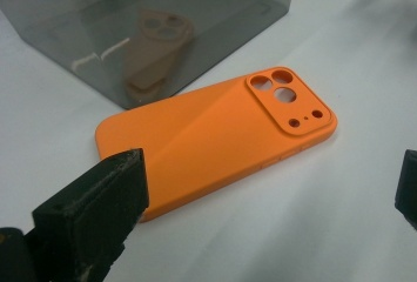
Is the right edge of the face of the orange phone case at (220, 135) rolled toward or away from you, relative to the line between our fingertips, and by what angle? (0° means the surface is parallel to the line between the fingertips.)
away by 4 deg
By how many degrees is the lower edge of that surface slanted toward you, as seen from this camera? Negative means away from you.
36
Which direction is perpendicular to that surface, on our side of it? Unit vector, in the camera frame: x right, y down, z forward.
(-0.05, -0.57, -0.82)
